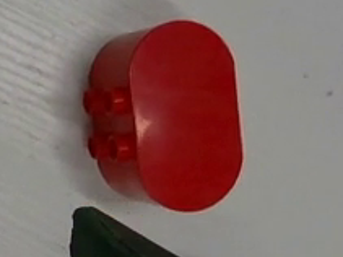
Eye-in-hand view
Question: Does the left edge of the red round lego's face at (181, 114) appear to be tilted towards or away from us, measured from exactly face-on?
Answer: Towards.

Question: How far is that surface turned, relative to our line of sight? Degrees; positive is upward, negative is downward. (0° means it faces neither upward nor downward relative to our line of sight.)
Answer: 0

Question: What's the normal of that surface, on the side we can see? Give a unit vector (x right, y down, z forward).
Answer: x=0.49, y=0.02, z=-0.87

